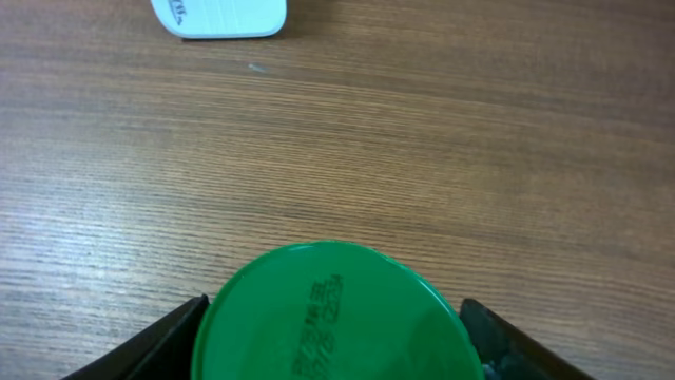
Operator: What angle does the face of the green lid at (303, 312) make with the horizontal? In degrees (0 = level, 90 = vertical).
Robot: 22°
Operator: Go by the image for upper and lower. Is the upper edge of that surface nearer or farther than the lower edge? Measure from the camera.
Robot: farther
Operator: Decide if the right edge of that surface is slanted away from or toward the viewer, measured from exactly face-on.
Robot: away from the viewer
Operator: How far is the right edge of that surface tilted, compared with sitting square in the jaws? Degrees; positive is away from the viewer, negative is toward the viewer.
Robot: 19
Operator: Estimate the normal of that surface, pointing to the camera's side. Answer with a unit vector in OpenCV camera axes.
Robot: (0.33, -0.66, -0.68)
